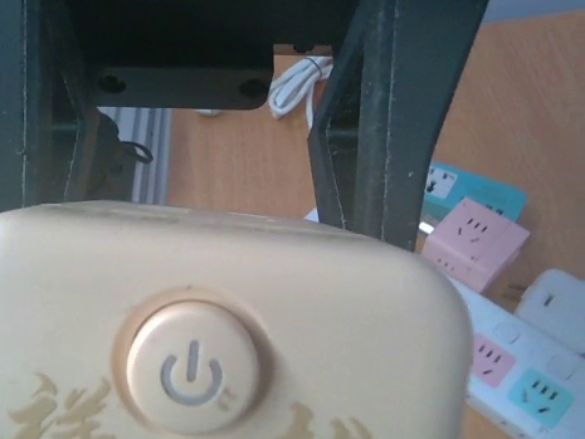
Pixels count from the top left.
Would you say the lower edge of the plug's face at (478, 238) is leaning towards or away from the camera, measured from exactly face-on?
towards the camera
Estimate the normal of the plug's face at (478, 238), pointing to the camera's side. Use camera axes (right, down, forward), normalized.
(-0.03, -0.56, -0.83)
